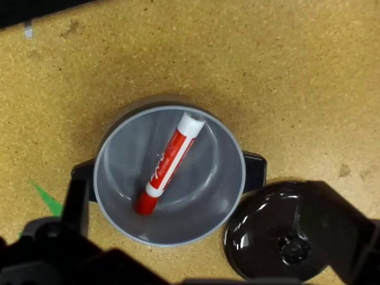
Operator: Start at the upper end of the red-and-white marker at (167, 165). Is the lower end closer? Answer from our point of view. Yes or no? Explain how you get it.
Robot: Ends: lower (140, 214); upper (195, 115)
Axis, upper to lower (right, down, forward): x=-0.41, y=0.75, z=0.52
Result: no
